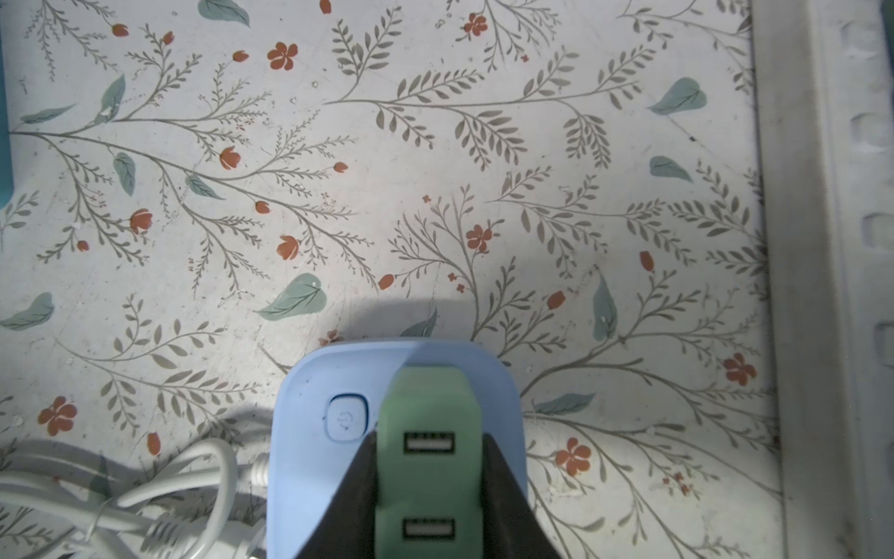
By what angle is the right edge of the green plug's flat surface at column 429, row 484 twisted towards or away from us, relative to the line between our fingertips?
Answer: 1 degree towards.
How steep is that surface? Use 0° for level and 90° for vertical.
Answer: 1 degree.
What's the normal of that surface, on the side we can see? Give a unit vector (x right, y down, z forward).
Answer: (0.05, -0.09, -1.00)
